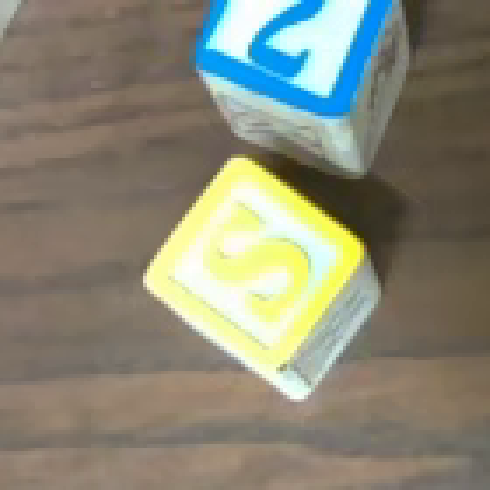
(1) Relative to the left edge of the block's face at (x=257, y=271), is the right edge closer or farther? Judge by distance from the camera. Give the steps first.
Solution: Normal (right, down, forward): (-0.20, -0.31, -0.93)
Result: Closer.
